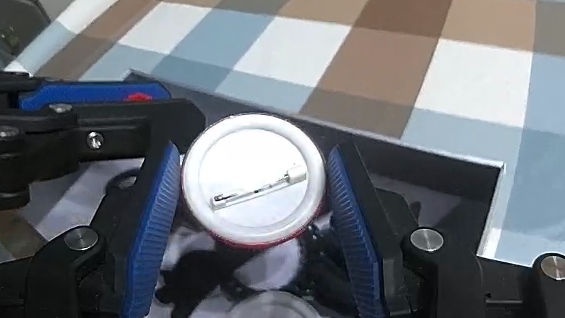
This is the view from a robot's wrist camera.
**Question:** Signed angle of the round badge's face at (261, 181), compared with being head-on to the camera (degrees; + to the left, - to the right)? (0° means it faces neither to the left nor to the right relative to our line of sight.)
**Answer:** 2

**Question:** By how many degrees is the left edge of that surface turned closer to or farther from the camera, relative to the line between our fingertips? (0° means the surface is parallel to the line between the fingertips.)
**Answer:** Farther by 3 degrees.

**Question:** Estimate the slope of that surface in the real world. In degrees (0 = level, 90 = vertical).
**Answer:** 21 degrees.

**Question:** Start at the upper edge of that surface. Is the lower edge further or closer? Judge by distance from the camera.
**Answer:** Closer.

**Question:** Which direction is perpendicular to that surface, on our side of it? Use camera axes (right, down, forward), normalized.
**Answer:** [0.01, -0.34, -0.94]

